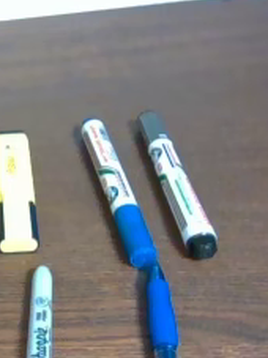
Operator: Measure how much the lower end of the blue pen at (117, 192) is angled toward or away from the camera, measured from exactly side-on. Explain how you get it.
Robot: Ends: lower (147, 266); upper (88, 119)
Axis, upper to lower (right, down, forward): x=0.28, y=0.64, z=-0.72
Result: Toward by 47 degrees
